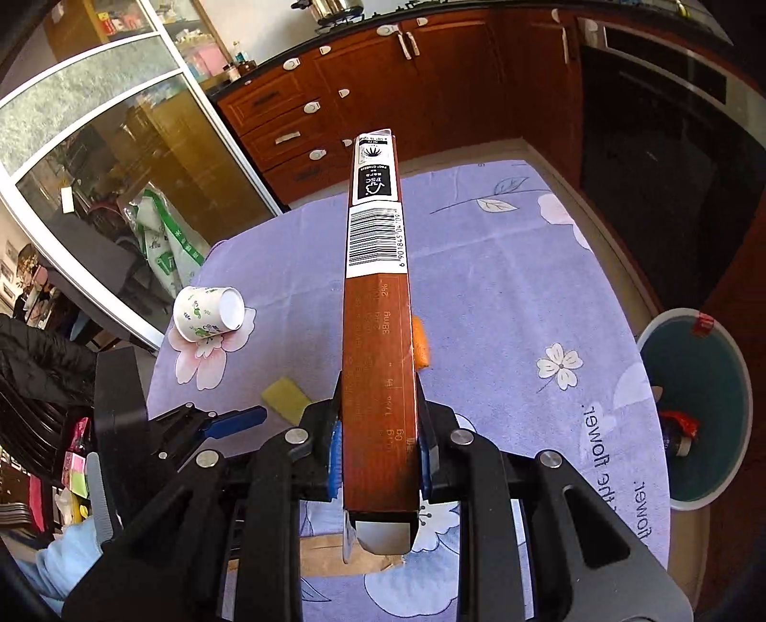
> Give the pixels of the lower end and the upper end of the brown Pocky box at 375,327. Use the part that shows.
380,524 and 372,129
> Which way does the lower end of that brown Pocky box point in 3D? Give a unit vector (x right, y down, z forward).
x=0.03, y=0.93, z=-0.37
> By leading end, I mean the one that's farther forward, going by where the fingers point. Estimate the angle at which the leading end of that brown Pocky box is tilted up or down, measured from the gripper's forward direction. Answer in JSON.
{"direction": "up", "degrees": 53}
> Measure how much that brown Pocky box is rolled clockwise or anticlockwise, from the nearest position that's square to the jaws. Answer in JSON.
{"direction": "anticlockwise", "degrees": 2}
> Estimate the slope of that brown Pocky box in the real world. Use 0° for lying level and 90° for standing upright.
13 degrees
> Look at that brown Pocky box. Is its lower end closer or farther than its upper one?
closer
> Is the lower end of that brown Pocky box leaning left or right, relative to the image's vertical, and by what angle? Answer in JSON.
{"direction": "right", "degrees": 1}
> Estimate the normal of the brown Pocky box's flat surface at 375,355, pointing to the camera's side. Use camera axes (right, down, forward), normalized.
x=-0.12, y=-0.37, z=-0.92
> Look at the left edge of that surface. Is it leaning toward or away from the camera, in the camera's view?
away
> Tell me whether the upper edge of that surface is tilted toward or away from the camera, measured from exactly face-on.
away
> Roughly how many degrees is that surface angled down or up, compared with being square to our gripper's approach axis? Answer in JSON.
{"direction": "up", "degrees": 37}
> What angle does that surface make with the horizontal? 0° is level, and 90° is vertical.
17 degrees
